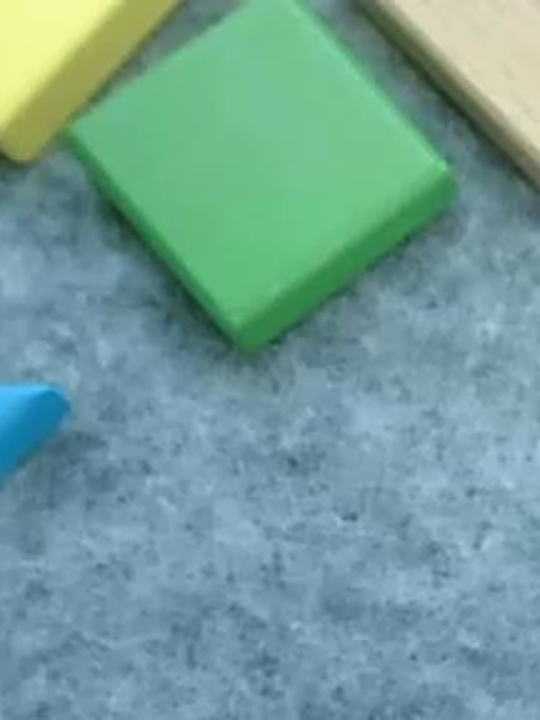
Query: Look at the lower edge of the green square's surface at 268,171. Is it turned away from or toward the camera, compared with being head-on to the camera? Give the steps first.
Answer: Normal (right, down, forward): (-0.27, -0.33, -0.91)
Result: Toward
